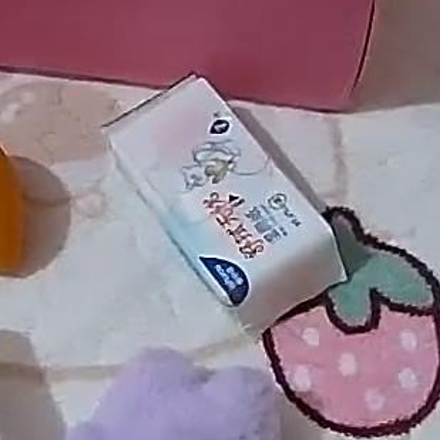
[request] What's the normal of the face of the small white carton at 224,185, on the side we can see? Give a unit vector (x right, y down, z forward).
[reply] (-0.07, -0.48, -0.87)
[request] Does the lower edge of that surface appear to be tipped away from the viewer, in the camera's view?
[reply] no
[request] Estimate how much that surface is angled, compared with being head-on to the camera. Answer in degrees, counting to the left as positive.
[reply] 4
